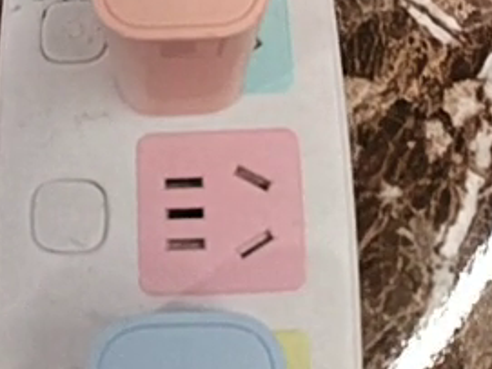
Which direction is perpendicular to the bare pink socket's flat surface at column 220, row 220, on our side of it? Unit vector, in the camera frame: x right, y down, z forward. (0.08, -0.15, -0.99)
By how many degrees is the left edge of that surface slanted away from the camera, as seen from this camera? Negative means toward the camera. -2
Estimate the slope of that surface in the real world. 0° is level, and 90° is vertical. 1 degree
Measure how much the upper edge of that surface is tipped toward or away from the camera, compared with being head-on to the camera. away from the camera by 5 degrees
